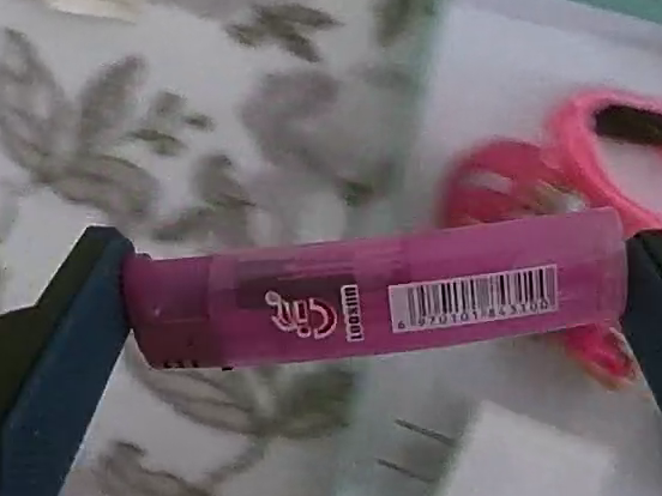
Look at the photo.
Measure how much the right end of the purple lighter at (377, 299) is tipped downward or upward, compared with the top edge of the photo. 8 degrees upward
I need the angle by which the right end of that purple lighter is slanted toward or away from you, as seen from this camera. 0 degrees
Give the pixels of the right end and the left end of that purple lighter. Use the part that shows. (626, 254) and (125, 323)
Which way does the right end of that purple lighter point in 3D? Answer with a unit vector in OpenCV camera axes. [0.99, -0.13, -0.05]
